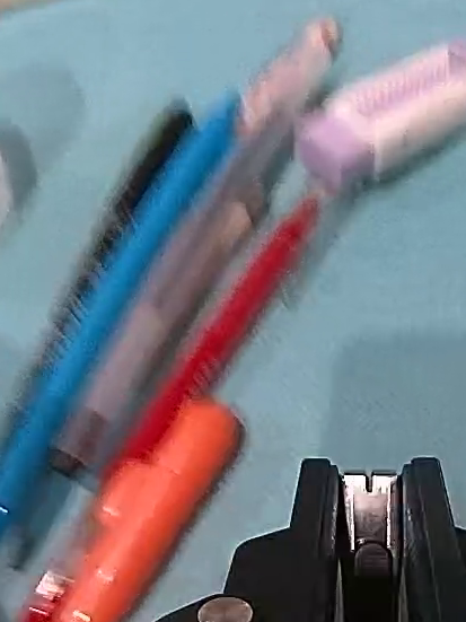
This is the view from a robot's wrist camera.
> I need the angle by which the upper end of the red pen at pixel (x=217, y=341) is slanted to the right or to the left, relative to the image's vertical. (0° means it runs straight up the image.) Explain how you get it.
Ends: upper (x=325, y=199); lower (x=113, y=485)
Result: 37 degrees to the right
